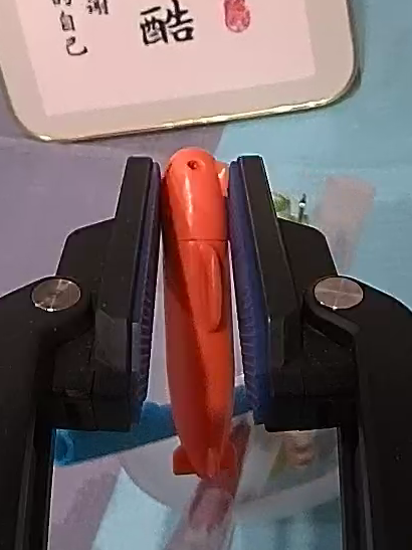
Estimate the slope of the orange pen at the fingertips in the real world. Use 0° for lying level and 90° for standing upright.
33 degrees
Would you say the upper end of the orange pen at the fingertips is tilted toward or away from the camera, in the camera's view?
Toward the camera
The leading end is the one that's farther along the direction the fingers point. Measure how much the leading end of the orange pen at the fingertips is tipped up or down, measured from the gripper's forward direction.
Up by 59 degrees
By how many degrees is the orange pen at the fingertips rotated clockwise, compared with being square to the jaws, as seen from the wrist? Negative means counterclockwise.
-3
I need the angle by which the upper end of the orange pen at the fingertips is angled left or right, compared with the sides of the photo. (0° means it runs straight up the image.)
Left by 3 degrees
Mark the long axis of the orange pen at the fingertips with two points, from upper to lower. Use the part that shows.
<190, 149> and <207, 481>
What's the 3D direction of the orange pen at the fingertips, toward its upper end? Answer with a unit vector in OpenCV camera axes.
x=-0.05, y=-0.99, z=-0.14
